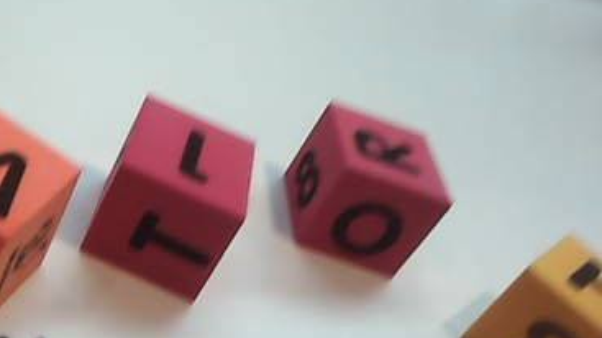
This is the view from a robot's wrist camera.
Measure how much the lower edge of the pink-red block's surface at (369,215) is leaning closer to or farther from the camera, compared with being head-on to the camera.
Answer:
Farther from the camera by 41°
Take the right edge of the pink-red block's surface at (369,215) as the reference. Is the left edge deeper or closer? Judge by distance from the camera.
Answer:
Closer
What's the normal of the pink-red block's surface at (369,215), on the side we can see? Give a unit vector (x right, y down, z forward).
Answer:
x=0.09, y=0.61, z=-0.79
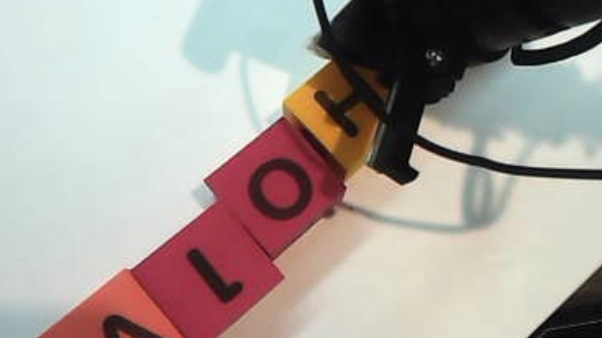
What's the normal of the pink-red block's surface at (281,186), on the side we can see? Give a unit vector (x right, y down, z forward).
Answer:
x=0.02, y=-0.15, z=-0.99
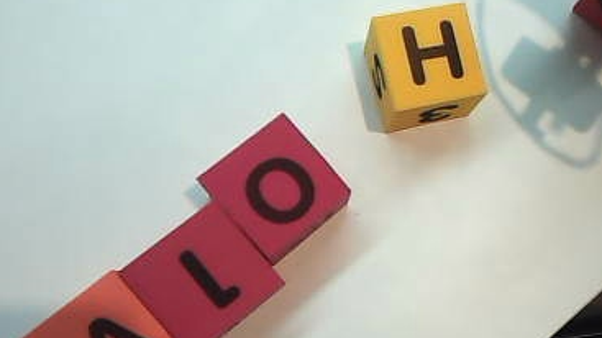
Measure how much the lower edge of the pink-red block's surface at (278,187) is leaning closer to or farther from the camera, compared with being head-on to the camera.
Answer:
Closer to the camera by 7°
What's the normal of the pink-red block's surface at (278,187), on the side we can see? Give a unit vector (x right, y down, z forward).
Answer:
x=0.03, y=-0.15, z=-0.99
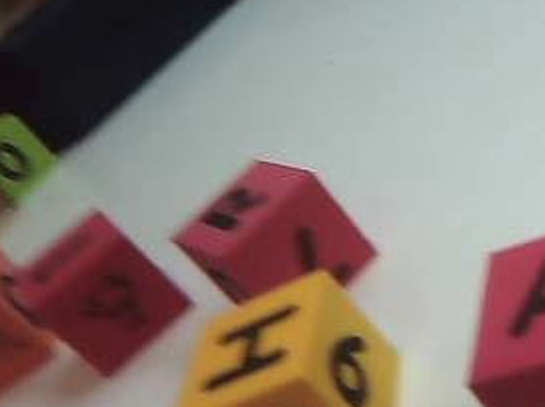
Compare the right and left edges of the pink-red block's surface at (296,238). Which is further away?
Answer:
The right edge
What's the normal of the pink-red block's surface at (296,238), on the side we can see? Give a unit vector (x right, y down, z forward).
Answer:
x=0.41, y=0.13, z=-0.90
